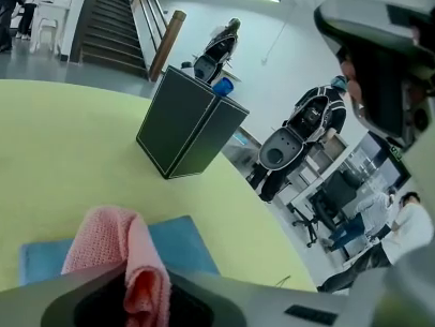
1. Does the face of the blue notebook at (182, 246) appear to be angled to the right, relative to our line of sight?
Yes.
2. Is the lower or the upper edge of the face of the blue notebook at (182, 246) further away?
The upper edge.
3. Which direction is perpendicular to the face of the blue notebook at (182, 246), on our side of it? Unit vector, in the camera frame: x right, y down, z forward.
x=0.58, y=-0.70, z=-0.42
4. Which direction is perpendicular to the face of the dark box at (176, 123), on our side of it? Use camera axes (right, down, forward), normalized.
x=-0.46, y=0.06, z=-0.89
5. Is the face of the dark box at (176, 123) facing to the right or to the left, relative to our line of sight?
To the left.
